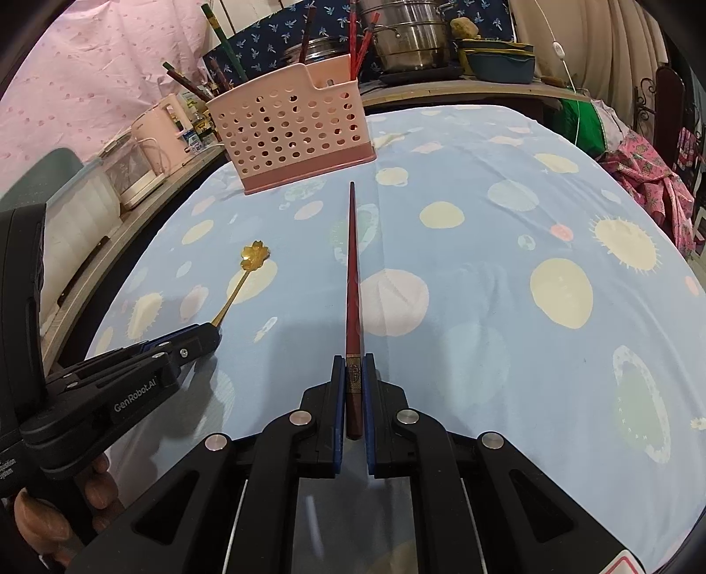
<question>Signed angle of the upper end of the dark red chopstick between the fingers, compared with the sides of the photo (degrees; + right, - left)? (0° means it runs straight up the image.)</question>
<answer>-1</answer>
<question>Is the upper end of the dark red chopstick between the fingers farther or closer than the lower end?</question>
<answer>Farther</answer>
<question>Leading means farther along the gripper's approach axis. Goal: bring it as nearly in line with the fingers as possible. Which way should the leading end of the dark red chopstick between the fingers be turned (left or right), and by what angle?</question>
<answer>Turn it right by 1 deg</answer>
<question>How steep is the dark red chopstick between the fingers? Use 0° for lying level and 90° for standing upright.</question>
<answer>4 deg</answer>
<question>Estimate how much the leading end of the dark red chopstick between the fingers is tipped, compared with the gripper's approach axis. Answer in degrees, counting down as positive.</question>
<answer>-30</answer>
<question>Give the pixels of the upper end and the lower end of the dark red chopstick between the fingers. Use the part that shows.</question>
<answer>x=352, y=181 and x=355, y=440</answer>
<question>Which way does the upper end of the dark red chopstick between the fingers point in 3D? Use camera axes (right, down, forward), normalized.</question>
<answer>(-0.01, -0.68, 0.73)</answer>
